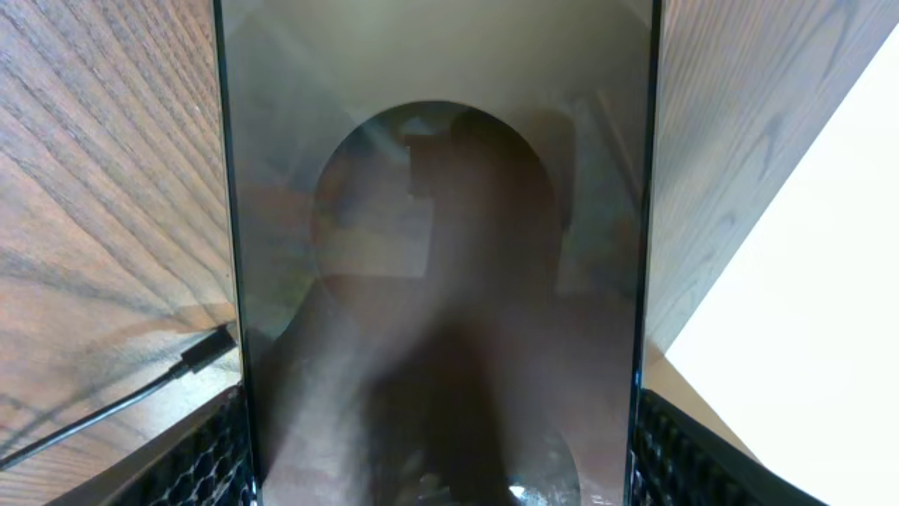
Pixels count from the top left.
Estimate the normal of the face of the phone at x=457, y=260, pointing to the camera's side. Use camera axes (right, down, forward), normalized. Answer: [-0.05, 0.17, -0.98]
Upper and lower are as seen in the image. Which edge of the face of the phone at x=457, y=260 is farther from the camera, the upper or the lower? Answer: The lower edge
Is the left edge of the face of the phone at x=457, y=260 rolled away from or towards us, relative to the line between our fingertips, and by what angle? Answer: 3° away from us
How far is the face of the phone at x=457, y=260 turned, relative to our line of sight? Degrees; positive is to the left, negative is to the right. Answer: 2
